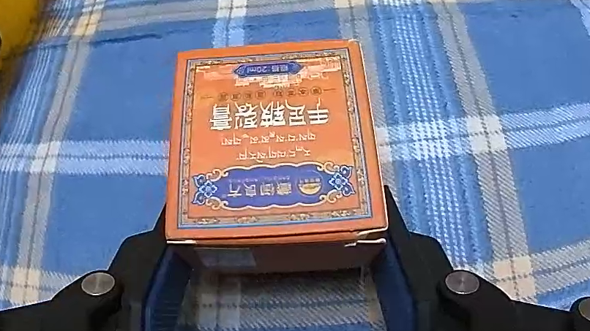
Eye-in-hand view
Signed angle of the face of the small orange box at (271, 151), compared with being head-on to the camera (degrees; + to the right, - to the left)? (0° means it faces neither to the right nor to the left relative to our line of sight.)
-5
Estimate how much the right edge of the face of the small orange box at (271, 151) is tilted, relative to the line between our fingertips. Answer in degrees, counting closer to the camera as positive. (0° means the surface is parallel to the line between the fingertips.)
4
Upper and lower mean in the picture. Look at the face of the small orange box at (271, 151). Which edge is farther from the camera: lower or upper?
upper
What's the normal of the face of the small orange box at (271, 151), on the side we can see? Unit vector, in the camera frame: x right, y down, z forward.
(-0.04, -0.34, -0.94)
